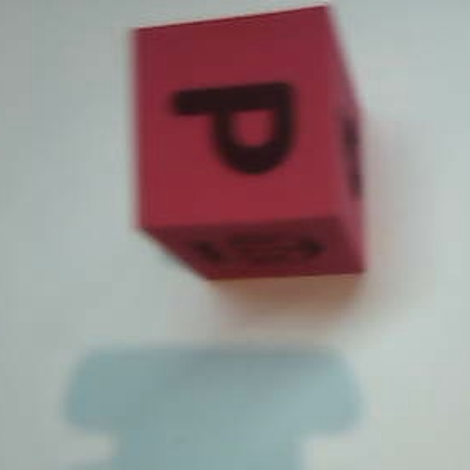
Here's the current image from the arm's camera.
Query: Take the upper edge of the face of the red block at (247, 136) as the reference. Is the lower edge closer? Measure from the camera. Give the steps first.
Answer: Normal (right, down, forward): (-0.30, -0.25, -0.92)
Result: yep
